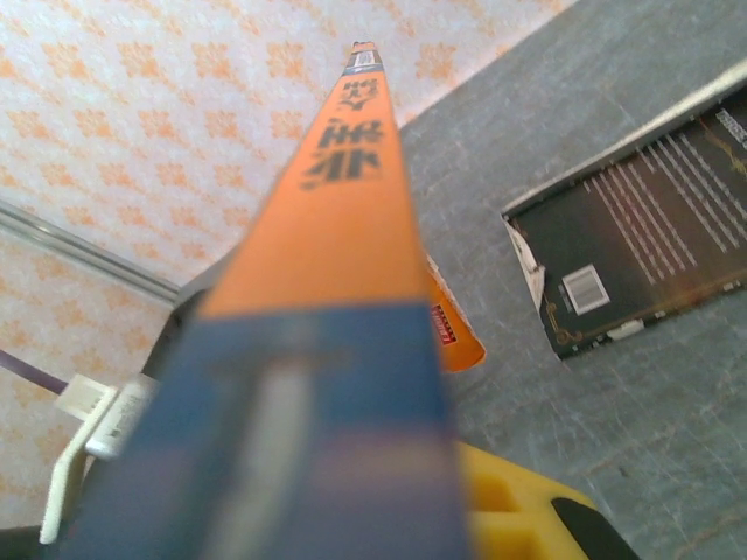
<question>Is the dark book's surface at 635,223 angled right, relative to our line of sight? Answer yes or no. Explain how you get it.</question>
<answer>Normal (right, down, forward): x=-0.66, y=-0.37, z=-0.65
Result: no</answer>
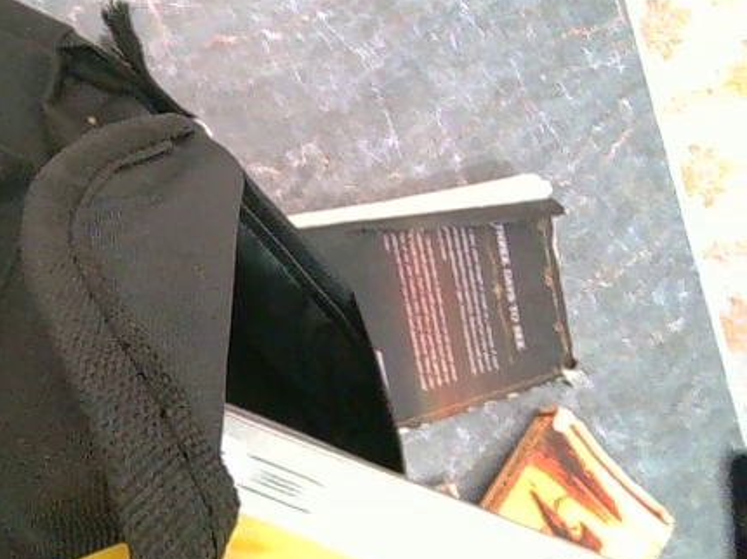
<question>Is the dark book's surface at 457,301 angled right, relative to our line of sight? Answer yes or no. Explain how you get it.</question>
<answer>Normal (right, down, forward): x=0.59, y=-0.06, z=-0.80
Result: yes</answer>
